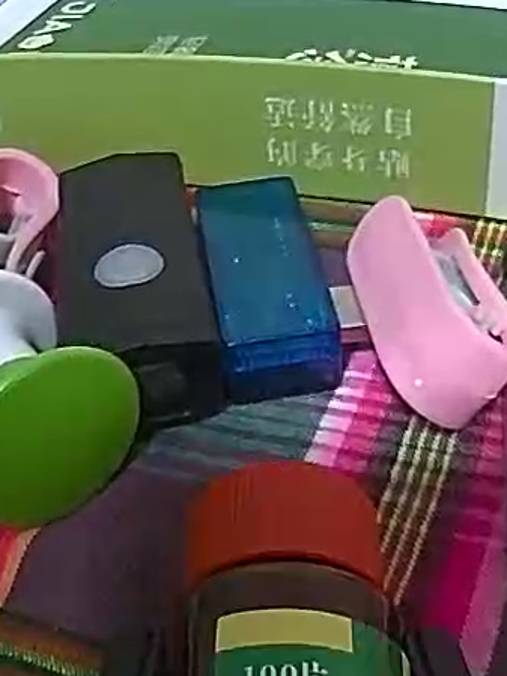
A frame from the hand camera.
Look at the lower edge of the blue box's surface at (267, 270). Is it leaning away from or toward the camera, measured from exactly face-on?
Toward the camera

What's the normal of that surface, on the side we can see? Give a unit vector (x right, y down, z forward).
x=0.02, y=-0.74, z=-0.67

